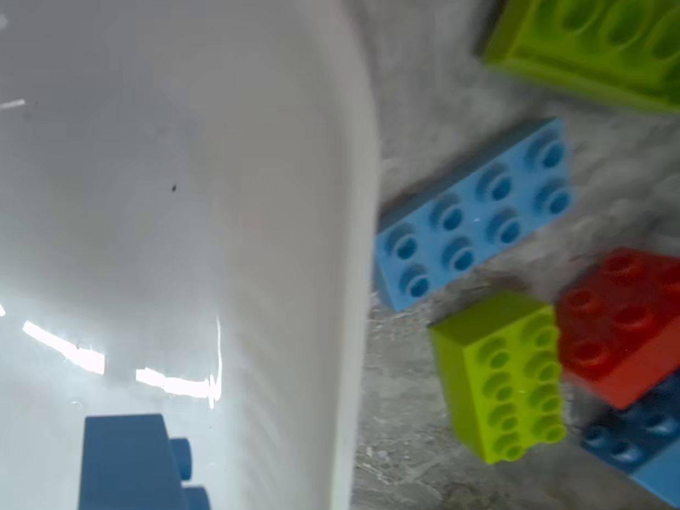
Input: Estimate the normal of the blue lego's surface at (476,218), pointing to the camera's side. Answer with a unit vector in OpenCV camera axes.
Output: [0.48, 0.24, -0.84]
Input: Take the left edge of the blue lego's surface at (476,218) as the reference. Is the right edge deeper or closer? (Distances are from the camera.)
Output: deeper
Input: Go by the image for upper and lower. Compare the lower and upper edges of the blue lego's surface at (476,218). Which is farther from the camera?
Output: lower
